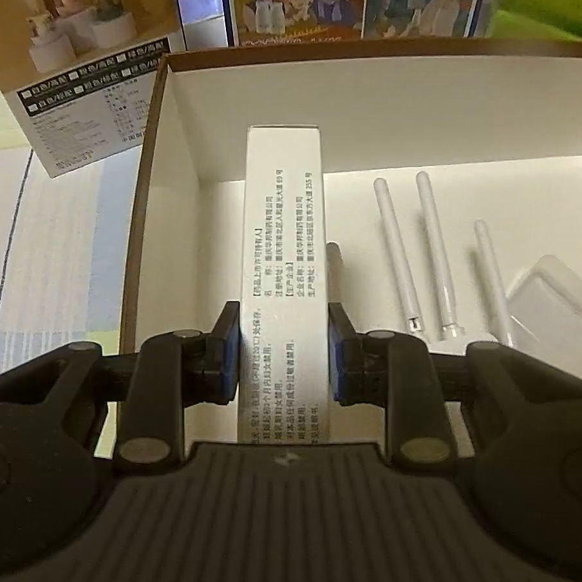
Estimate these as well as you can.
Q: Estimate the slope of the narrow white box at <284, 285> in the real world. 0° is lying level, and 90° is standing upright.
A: 8 degrees
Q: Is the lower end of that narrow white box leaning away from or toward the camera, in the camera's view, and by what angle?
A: 18 degrees toward the camera
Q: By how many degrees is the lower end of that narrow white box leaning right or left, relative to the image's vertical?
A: 0 degrees
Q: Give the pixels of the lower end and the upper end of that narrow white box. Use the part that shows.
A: <285, 443> and <283, 126>
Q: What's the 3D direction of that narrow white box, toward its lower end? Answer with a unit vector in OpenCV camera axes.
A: [0.01, 0.96, -0.26]
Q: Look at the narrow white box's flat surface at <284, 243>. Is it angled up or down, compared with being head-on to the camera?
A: up
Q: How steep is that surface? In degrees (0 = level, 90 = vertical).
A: 8 degrees
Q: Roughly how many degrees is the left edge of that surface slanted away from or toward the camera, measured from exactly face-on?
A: 2 degrees toward the camera
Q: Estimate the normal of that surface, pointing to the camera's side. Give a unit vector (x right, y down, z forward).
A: [0.05, -0.28, -0.96]
